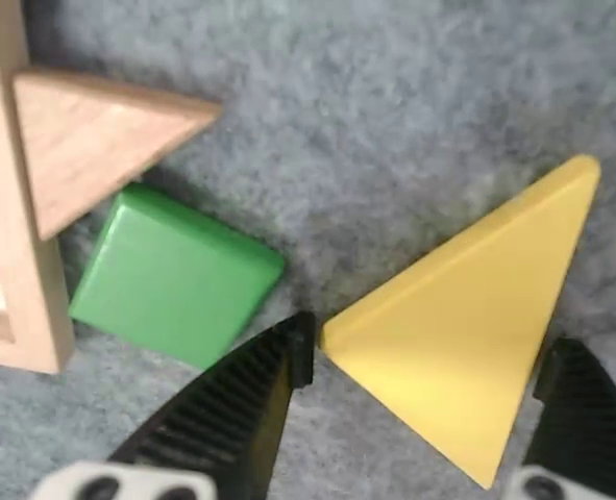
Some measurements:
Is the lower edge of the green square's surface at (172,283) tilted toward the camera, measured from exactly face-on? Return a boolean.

False

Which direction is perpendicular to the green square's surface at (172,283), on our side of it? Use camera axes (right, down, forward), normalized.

x=-0.12, y=0.52, z=-0.84

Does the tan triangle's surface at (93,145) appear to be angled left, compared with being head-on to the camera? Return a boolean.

True

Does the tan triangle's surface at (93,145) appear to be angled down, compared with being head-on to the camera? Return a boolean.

True

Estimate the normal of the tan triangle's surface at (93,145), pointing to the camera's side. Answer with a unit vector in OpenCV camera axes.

x=-0.12, y=0.52, z=-0.85

